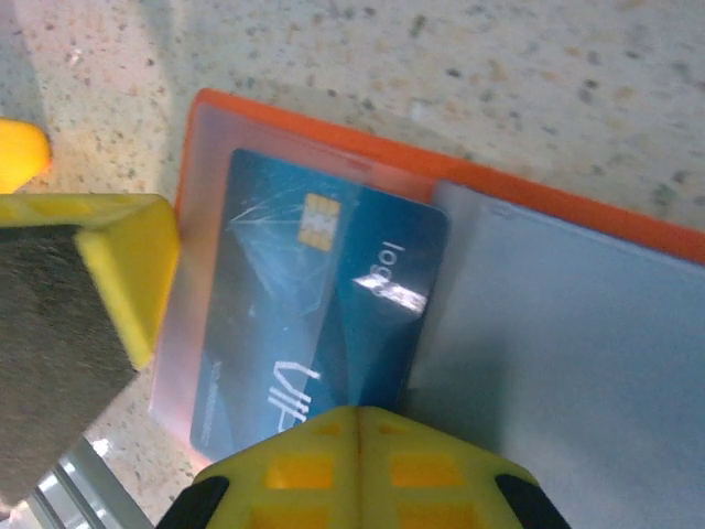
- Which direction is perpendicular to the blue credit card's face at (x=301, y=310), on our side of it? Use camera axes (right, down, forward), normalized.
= (-0.52, 0.12, -0.85)
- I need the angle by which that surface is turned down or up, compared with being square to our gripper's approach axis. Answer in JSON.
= {"direction": "up", "degrees": 18}
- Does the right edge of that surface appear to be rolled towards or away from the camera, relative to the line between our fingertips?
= towards
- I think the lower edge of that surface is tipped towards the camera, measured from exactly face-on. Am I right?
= no
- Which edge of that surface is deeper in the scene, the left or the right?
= the left edge
